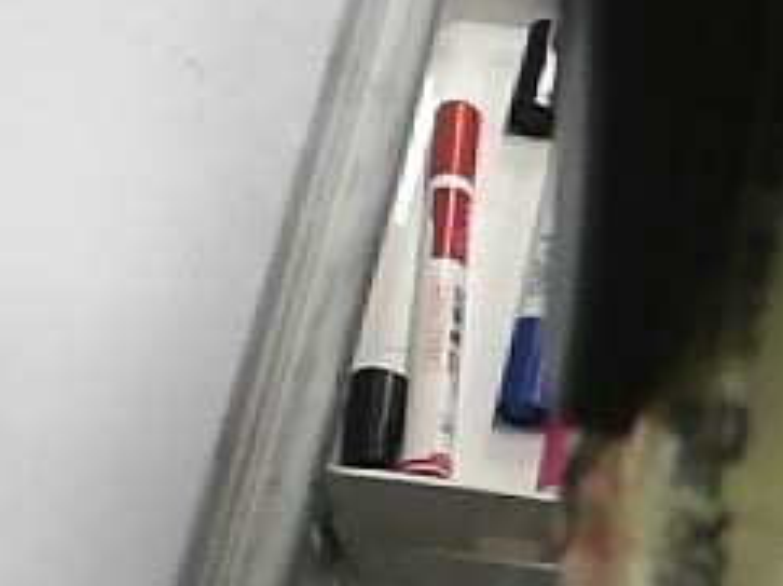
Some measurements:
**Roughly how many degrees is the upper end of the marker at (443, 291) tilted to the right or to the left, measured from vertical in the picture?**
Right by 5°

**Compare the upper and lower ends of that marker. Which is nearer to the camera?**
Lower

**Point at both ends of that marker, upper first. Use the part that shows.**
(459, 100) and (426, 474)

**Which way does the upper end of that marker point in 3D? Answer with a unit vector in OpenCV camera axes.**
(0.10, -0.81, 0.58)

